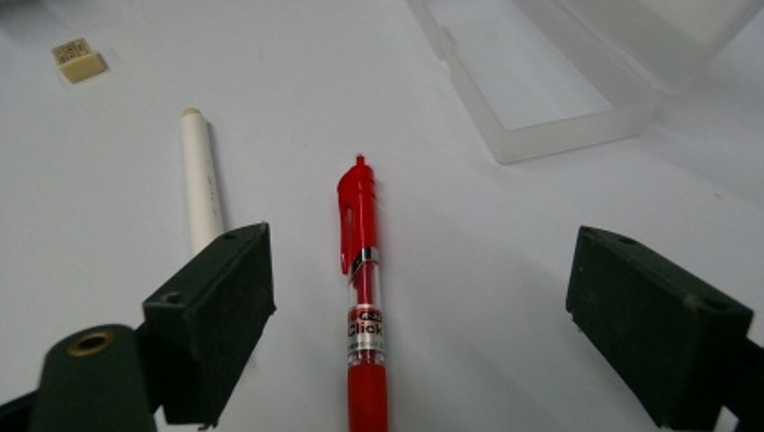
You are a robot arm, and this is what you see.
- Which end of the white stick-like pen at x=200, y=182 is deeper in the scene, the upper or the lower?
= the upper end
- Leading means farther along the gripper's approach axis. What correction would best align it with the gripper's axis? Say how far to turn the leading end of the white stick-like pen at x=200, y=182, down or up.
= turn it down by 34°
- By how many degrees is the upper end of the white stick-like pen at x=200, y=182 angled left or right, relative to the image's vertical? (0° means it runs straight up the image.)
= left by 7°
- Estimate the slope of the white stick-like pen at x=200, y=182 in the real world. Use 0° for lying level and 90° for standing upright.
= 2°
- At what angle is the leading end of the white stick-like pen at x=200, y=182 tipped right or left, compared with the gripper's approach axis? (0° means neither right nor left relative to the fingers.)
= left by 24°
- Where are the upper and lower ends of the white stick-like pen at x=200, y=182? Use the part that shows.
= x=192, y=108 and x=209, y=253
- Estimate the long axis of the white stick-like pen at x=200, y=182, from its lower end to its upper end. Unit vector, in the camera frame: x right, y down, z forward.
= (-0.35, -0.73, 0.58)
